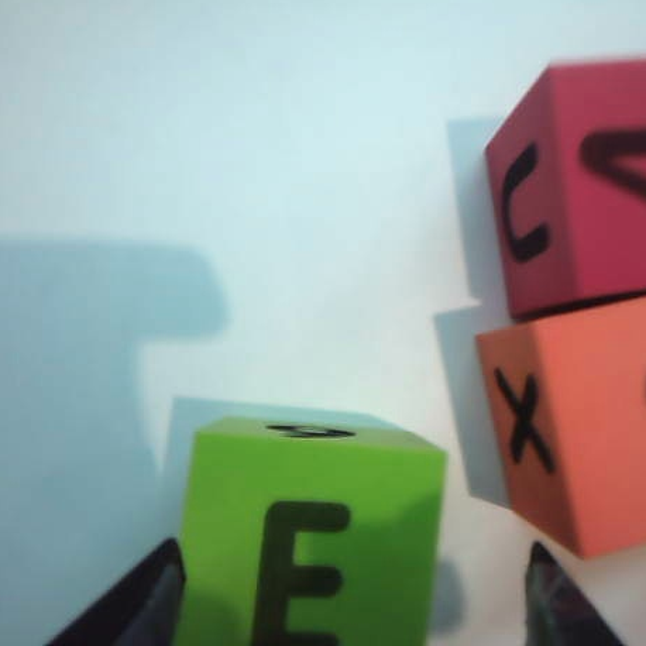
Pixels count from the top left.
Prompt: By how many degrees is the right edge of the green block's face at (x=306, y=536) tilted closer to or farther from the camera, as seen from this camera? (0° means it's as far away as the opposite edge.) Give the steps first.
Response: Normal (right, down, forward): (0.04, -0.02, -1.00)
Result: 1° farther

